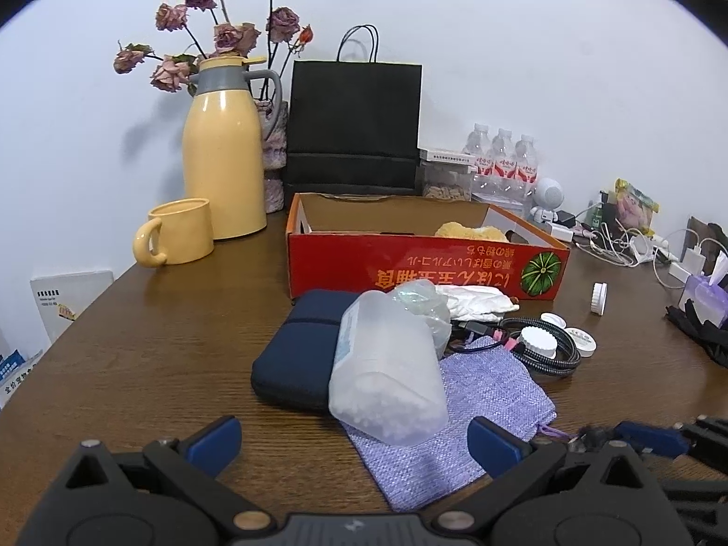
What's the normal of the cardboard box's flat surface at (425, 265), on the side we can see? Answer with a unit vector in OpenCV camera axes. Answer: (0.14, 0.44, -0.89)
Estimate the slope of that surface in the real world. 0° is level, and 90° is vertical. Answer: 88 deg
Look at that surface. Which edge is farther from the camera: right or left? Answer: right
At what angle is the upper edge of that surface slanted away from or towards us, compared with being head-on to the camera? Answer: 26 deg towards
